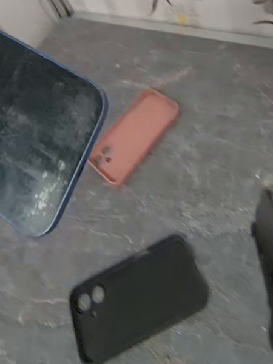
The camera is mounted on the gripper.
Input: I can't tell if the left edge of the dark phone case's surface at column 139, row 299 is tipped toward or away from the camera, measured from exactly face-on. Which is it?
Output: away
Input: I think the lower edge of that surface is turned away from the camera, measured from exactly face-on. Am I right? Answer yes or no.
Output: no
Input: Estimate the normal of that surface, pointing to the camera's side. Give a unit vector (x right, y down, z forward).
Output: [-0.34, -0.50, -0.80]
